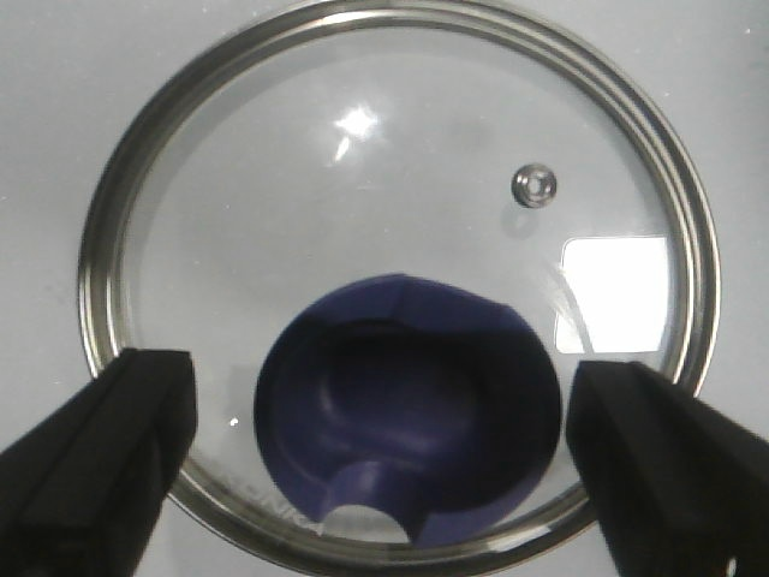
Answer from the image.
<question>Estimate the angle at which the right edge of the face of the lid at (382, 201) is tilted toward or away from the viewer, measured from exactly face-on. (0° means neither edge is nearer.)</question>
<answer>0 degrees</answer>
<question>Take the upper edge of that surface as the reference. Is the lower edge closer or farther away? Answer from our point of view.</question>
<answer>farther away</answer>
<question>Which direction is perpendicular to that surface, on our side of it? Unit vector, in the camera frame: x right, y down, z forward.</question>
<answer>x=0.01, y=0.31, z=-0.95</answer>
